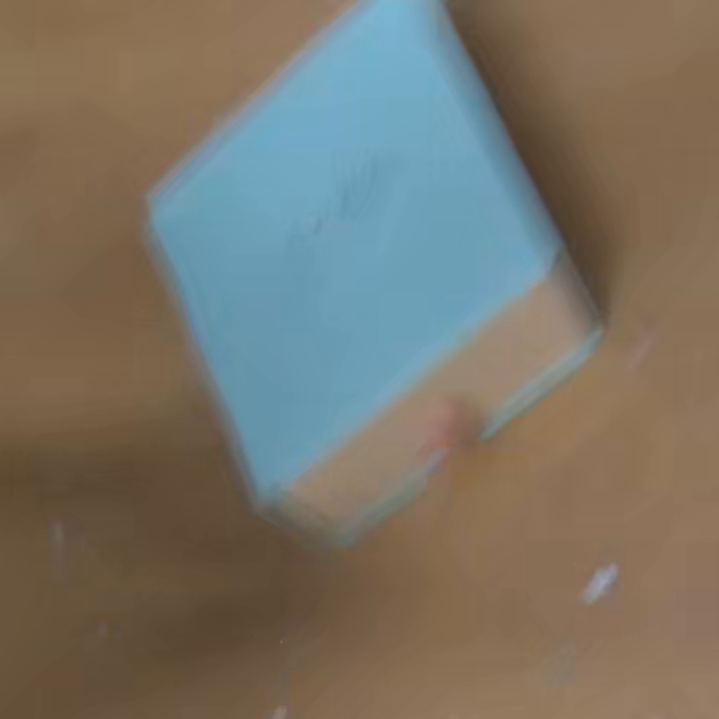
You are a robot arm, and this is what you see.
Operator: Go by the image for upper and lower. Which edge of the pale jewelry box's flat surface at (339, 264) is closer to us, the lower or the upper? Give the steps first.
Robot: Normal (right, down, forward): [-0.49, -0.43, -0.76]
Result: lower
